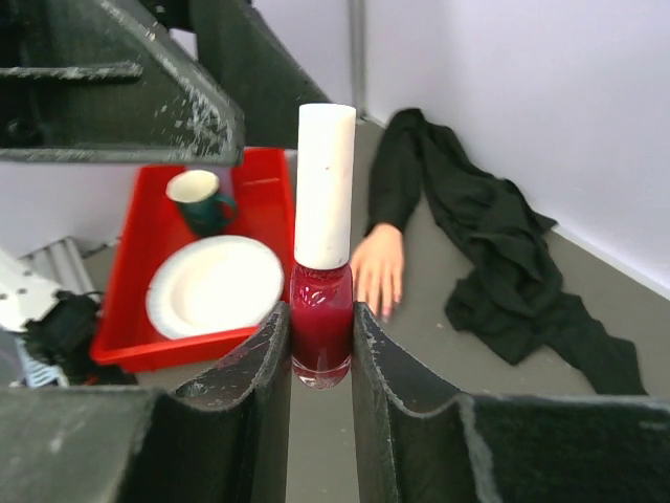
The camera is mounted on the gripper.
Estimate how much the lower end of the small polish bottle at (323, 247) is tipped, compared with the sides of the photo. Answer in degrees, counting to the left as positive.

2

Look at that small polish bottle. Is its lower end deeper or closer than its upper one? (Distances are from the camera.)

deeper

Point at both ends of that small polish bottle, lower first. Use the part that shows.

(318, 389) and (328, 103)

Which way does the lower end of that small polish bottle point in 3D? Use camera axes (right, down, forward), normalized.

x=-0.04, y=0.96, z=0.26

